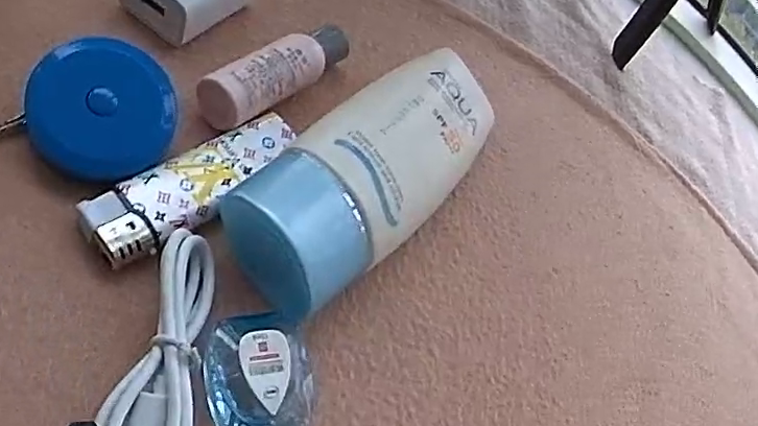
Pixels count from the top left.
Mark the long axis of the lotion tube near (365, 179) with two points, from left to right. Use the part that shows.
(248, 277) and (474, 76)

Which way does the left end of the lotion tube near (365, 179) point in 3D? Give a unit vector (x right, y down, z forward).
[-0.55, 0.47, -0.69]

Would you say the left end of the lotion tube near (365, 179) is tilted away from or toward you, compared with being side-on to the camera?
toward

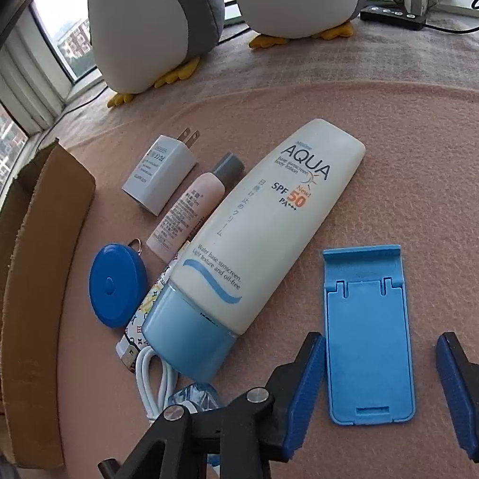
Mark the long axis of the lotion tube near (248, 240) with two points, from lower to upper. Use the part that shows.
(171, 366) and (342, 126)

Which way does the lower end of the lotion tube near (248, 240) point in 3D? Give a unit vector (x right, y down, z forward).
[-0.59, 0.79, -0.16]

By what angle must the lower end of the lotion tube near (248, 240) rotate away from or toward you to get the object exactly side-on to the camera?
turn it away from me by 13°

